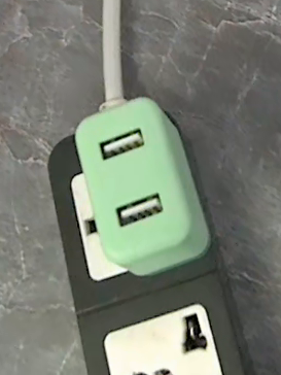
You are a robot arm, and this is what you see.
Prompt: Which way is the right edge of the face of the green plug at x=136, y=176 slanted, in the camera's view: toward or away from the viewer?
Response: Toward

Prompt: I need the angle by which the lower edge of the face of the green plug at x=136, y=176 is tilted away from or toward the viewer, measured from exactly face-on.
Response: Toward by 11 degrees

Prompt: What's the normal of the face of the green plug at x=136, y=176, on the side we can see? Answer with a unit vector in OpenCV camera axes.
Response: (-0.20, -0.17, -0.97)

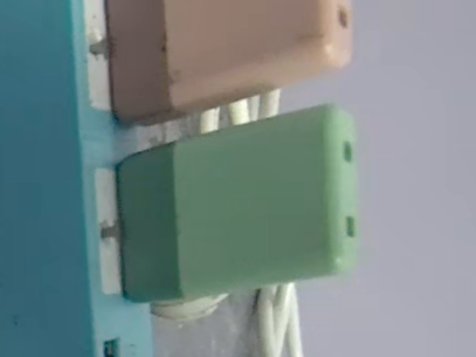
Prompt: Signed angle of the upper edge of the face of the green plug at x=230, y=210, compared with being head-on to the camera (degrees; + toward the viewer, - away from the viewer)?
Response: -3

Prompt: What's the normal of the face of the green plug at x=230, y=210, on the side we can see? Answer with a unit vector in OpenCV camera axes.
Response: (-0.19, -0.08, -0.98)

